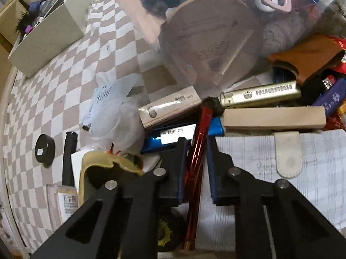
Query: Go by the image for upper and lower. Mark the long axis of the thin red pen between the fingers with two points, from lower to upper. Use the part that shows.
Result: (x=188, y=250) and (x=202, y=104)
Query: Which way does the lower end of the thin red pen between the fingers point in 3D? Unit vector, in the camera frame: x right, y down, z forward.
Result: (-0.13, 0.98, -0.15)
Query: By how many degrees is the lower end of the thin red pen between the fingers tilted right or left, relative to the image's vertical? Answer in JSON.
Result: {"direction": "left", "degrees": 6}
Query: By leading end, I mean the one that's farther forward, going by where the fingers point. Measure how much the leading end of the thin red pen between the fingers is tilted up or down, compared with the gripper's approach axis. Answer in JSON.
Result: {"direction": "up", "degrees": 55}
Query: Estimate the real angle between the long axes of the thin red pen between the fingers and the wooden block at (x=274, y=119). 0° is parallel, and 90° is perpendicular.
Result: 87 deg
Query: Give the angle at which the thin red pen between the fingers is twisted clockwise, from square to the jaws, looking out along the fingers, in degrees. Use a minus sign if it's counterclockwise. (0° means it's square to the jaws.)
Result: 6
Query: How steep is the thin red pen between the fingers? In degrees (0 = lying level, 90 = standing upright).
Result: 8 deg
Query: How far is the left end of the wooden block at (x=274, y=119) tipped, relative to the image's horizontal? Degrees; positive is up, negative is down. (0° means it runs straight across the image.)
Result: -1
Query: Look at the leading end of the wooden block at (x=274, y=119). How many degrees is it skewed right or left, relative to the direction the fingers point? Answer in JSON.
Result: {"direction": "left", "degrees": 62}
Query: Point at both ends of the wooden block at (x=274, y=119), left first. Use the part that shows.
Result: (x=222, y=119) and (x=325, y=117)
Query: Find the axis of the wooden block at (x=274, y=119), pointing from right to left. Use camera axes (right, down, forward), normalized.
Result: (-0.80, -0.06, 0.59)
